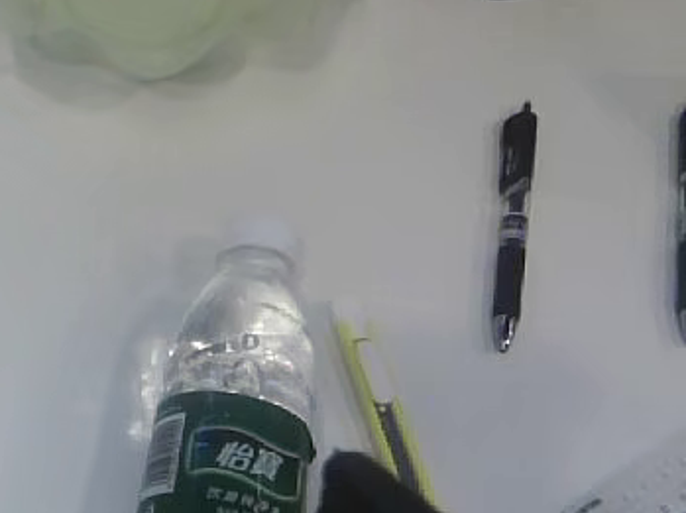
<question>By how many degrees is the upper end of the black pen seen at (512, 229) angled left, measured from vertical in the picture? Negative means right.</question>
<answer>-4</answer>
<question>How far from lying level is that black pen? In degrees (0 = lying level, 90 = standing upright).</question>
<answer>1 degree</answer>
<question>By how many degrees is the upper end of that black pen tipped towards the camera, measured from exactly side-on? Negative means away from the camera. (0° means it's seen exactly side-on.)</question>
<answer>-39</answer>
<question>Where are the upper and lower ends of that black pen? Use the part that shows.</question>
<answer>(522, 103) and (503, 352)</answer>
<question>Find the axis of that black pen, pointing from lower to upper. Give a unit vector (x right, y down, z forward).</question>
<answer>x=0.14, y=-0.79, z=0.59</answer>
